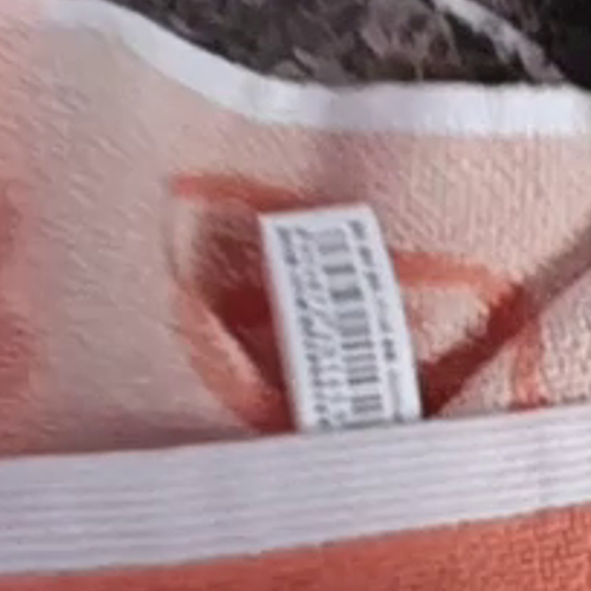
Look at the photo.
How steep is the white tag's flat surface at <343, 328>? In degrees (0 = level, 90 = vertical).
24°
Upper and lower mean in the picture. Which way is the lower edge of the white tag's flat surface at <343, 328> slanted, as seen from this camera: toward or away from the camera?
Toward the camera
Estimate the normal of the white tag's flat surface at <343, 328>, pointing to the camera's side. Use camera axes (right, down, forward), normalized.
(0.05, -0.36, -0.93)
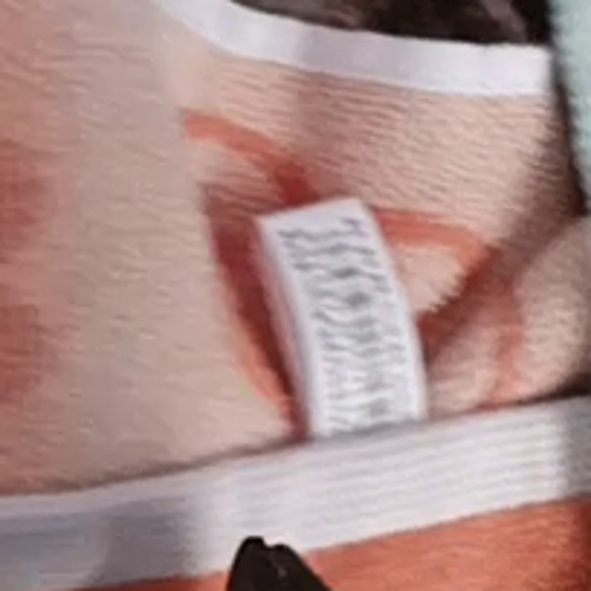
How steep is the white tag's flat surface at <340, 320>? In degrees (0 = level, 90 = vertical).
19°
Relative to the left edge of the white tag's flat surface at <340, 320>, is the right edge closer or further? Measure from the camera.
Further
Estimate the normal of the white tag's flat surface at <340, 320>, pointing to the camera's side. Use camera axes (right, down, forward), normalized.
(0.35, -0.09, -0.93)
